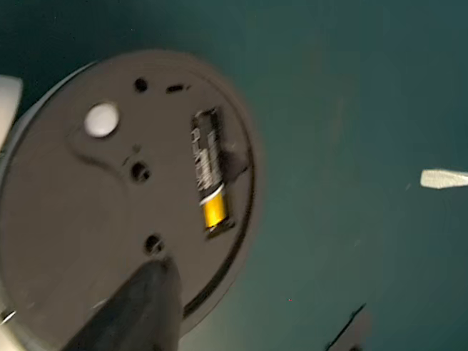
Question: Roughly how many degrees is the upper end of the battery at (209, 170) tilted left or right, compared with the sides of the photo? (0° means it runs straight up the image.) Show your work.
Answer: Ends: upper (201, 111); lower (218, 233)
Result: left by 8 degrees

